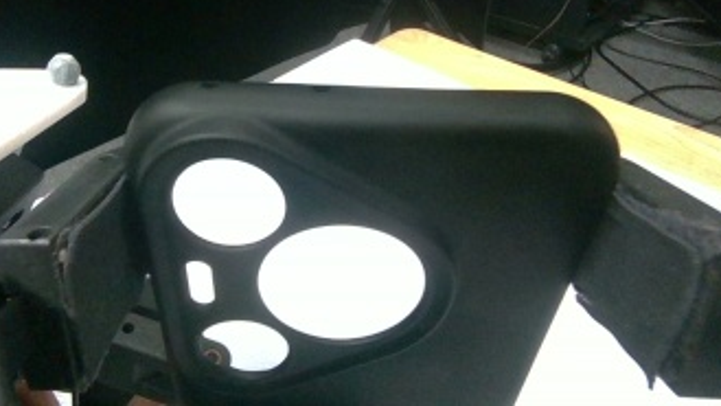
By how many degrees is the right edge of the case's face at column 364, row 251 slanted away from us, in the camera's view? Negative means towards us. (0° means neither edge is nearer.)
6

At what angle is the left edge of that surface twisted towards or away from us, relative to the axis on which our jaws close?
2 deg away from us.

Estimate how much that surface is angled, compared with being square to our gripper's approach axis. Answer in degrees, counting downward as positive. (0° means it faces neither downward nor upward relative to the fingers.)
6

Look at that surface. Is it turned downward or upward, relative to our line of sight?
Downward.

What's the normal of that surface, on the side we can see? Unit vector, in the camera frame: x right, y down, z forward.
(0.07, 0.52, -0.85)

